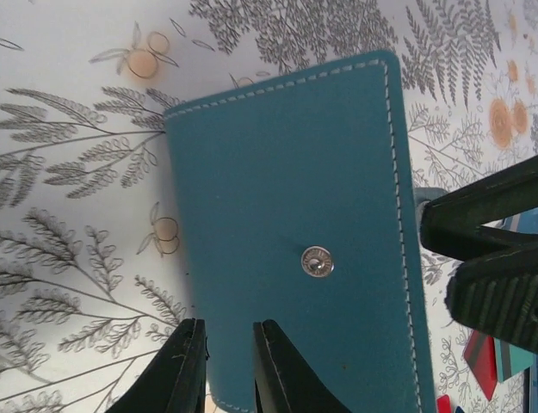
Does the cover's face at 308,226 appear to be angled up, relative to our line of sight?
no

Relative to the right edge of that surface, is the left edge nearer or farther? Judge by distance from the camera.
farther

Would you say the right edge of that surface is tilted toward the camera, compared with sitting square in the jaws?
yes

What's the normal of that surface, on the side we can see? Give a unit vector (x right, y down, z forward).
[-0.48, 0.13, -0.87]

